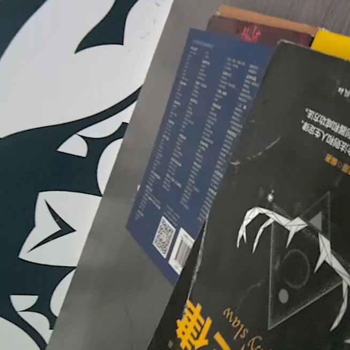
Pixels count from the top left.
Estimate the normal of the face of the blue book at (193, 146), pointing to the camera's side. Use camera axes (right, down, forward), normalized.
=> [-0.86, -0.13, -0.50]
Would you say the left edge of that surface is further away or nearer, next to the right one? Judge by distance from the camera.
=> further away
